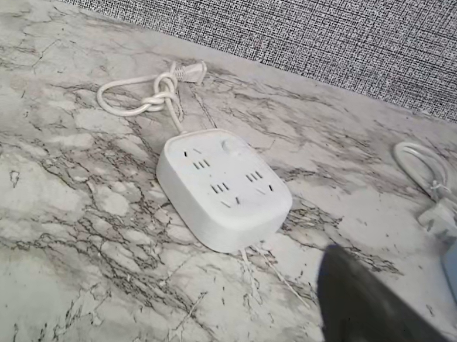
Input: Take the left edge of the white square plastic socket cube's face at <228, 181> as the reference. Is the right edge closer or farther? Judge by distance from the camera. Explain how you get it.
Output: Normal (right, down, forward): (0.38, -0.70, -0.60)
Result: farther
